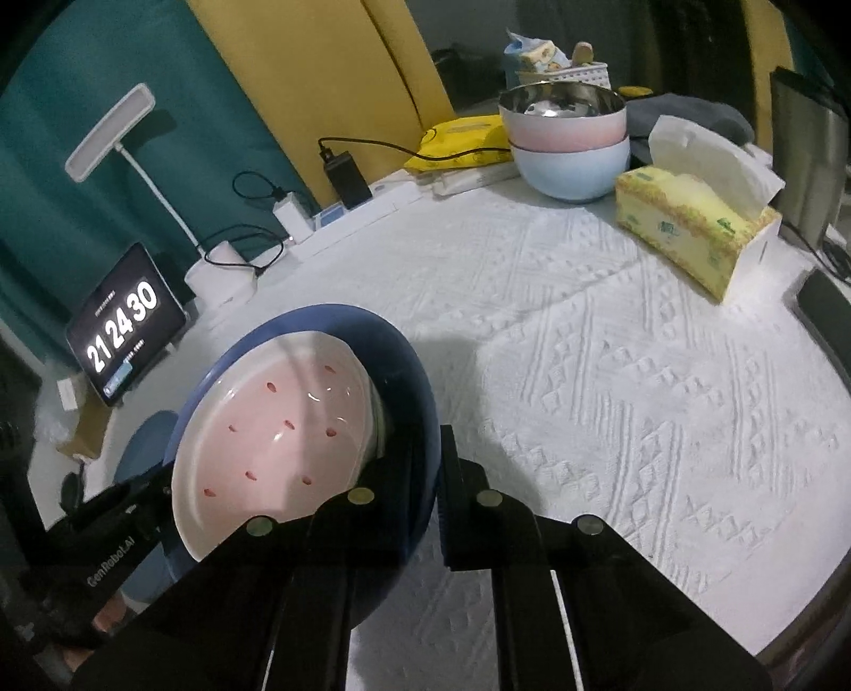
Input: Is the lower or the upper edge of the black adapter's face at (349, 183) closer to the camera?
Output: the upper edge
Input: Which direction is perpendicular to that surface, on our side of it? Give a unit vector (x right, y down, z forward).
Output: (0.16, 0.75, -0.64)
